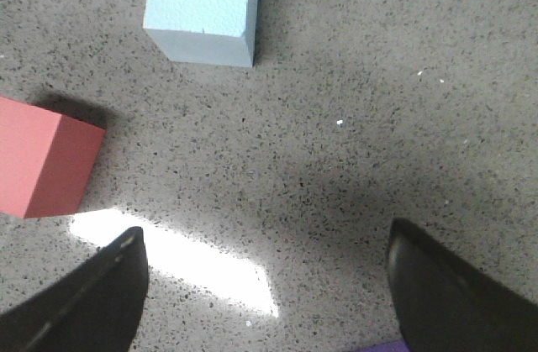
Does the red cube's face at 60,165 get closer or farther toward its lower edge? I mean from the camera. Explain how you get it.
Normal (right, down, forward): (0.96, 0.28, -0.07)
Result: Farther.

